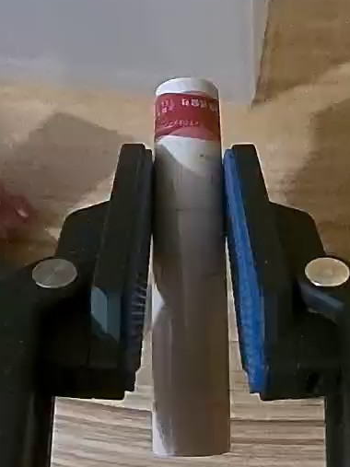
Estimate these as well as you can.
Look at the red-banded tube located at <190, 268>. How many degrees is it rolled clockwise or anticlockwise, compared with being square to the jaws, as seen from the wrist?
1 degree anticlockwise

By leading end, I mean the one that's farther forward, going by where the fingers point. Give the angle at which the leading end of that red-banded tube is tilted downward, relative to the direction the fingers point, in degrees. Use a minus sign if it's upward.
-46

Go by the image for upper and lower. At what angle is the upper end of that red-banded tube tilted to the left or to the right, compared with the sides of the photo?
1 degree to the left

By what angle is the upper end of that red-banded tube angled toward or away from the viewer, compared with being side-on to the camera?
5 degrees away from the viewer

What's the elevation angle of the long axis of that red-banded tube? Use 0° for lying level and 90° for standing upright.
14 degrees

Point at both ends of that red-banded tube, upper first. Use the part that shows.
<186, 77> and <194, 456>

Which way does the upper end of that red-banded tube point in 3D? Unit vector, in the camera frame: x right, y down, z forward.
[-0.01, -0.99, 0.14]

